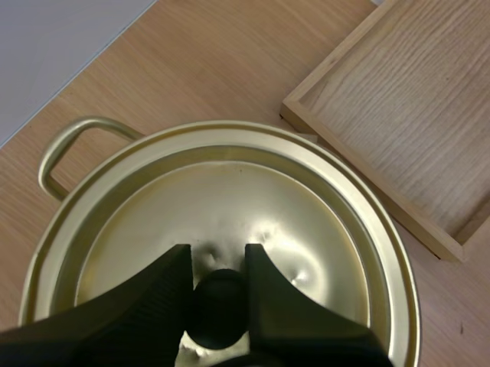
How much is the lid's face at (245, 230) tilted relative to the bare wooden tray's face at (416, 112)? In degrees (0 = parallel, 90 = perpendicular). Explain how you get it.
Normal (right, down, forward): x=-0.02, y=-0.15, z=-0.99
Other normal: x=-0.06, y=-0.13, z=-0.99
Result: 2°
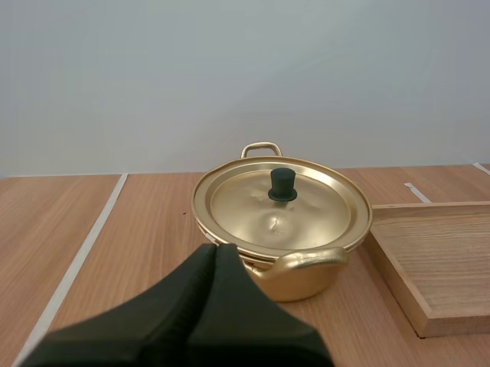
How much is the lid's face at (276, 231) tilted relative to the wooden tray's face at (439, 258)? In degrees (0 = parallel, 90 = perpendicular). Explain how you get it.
Normal (right, down, forward): x=0.02, y=-0.86, z=-0.51
Other normal: x=0.00, y=-0.86, z=-0.50
Result: 1°
